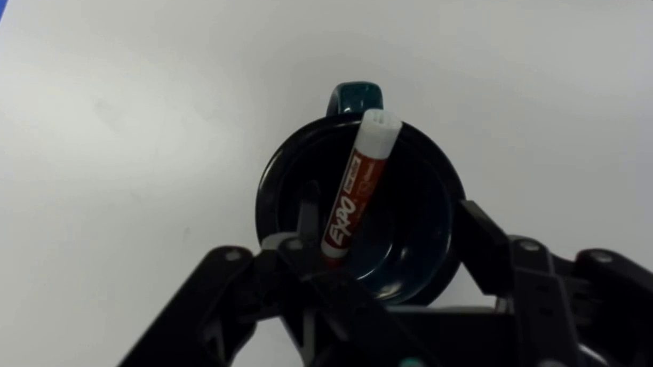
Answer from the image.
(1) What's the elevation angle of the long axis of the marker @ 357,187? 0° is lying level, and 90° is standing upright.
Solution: 48 deg.
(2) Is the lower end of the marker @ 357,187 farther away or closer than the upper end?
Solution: Farther away.
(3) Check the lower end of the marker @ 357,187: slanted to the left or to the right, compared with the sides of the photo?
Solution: To the left.
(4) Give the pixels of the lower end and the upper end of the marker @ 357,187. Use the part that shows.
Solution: 327,262 and 388,111
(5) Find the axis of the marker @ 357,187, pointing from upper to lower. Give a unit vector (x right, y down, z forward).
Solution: x=-0.26, y=0.77, z=0.59
